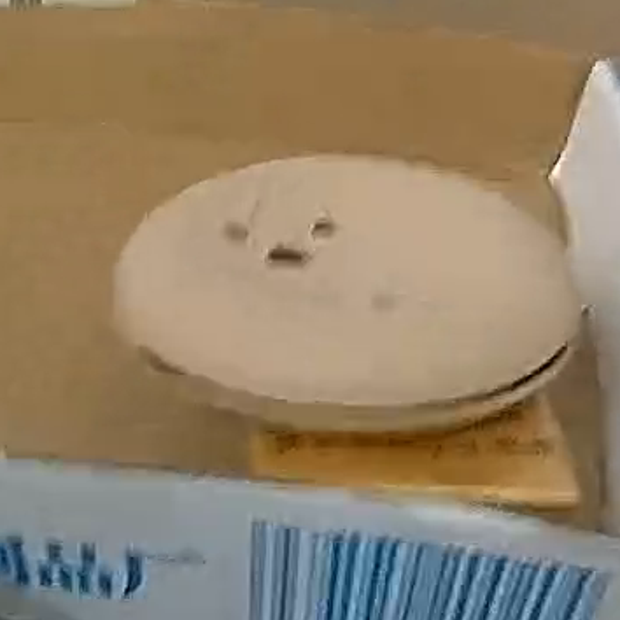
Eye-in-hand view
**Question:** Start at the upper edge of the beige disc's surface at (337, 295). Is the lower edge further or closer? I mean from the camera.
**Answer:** Closer

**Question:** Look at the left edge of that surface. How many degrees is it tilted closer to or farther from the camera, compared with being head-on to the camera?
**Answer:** Closer by 1 deg

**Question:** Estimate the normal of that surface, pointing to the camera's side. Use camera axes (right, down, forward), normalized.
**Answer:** x=-0.01, y=-0.81, z=-0.59

